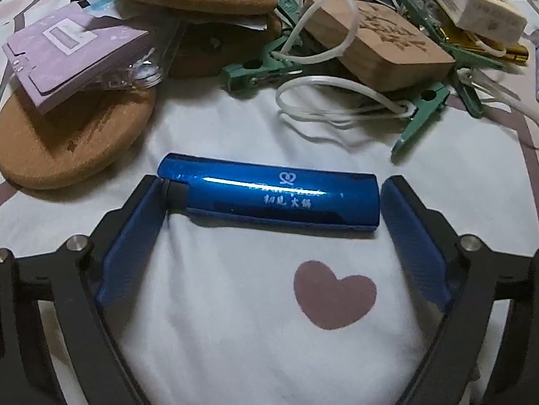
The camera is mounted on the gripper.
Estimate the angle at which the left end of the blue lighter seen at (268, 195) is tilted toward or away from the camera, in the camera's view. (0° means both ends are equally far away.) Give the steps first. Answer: Ends: left (156, 176); right (381, 205)
Axis, right to left (right, down, forward): x=-0.99, y=-0.13, z=0.02
Result: away from the camera by 2 degrees
